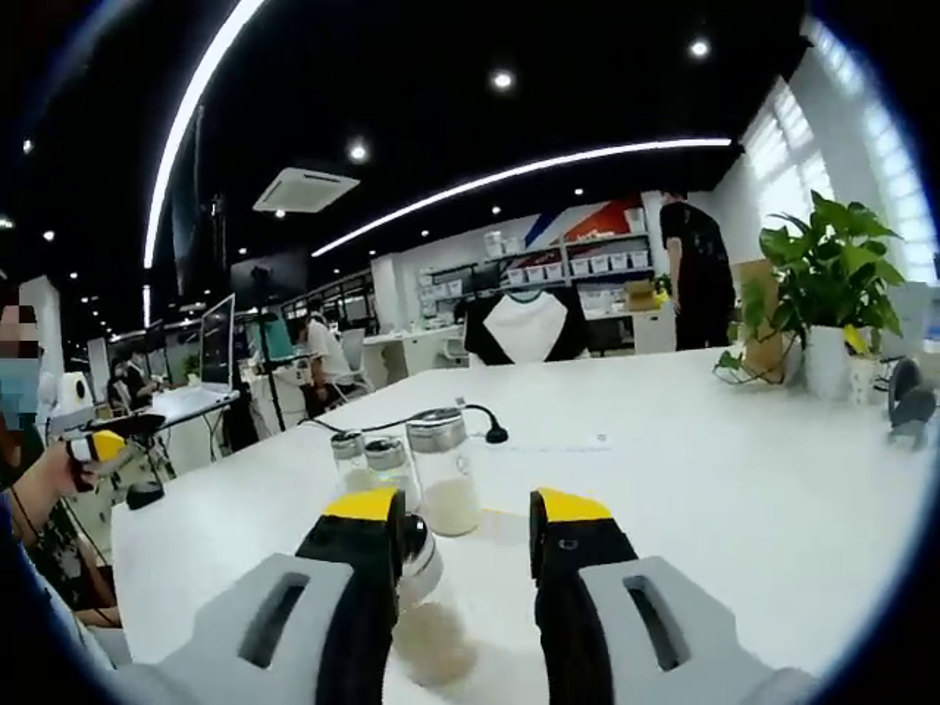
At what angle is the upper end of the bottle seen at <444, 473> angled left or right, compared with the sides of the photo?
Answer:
12 deg left
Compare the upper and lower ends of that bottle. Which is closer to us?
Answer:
Upper
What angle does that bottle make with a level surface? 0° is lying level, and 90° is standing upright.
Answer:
89 deg
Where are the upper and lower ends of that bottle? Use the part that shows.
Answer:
<432, 410> and <458, 535>
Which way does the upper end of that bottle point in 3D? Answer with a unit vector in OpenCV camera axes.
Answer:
(-0.15, -0.98, -0.13)
